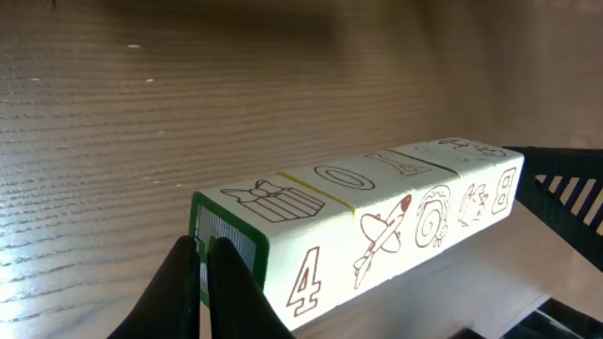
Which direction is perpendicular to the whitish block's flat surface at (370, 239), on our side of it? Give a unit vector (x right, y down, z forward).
(0.72, 0.30, -0.63)
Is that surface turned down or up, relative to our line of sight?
down
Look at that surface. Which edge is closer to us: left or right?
left
